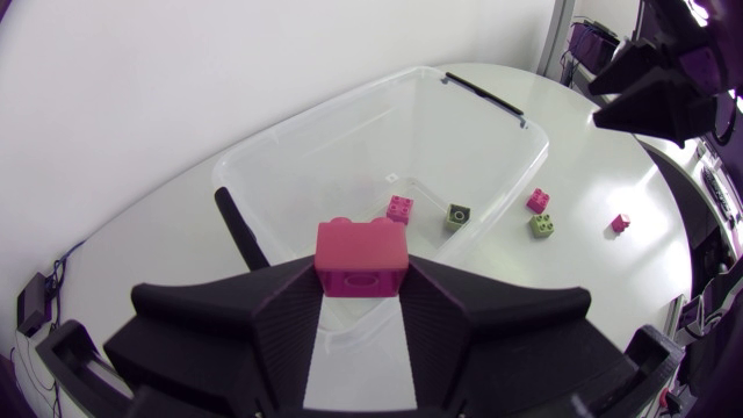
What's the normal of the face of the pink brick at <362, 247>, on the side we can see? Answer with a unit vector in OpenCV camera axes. x=0.02, y=-0.53, z=-0.85
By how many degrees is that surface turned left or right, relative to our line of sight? 0 deg
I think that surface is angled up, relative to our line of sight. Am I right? yes
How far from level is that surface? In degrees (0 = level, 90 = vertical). 3 deg
